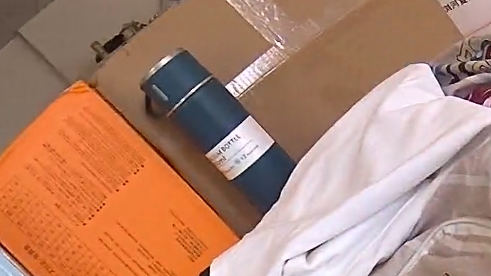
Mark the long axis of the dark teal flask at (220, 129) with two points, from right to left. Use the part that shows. (284, 195) and (154, 66)
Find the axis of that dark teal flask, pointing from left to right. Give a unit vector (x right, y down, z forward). (0.69, 0.72, 0.02)
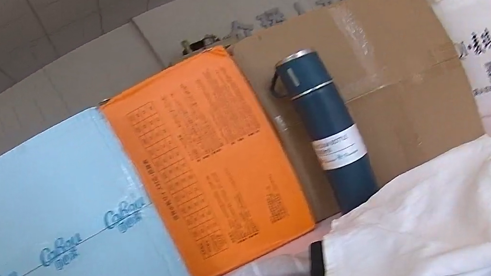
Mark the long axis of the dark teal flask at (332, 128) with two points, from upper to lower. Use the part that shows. (292, 54) and (362, 206)
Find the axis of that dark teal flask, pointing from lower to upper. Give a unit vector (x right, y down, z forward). (-0.46, -0.89, -0.04)
